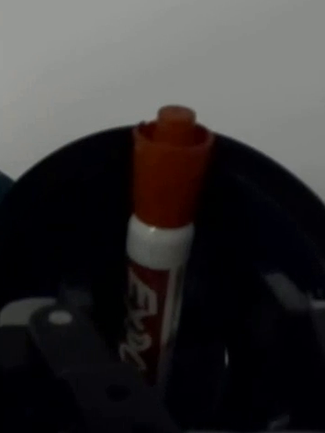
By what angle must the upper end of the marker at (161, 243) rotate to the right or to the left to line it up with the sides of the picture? turn it 7° left
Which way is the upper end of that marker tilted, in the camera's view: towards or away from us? towards
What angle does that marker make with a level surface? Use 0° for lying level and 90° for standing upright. 47°
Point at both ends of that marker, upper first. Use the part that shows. (178, 106) and (143, 382)
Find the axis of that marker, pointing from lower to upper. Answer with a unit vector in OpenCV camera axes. x=0.10, y=-0.85, z=-0.51
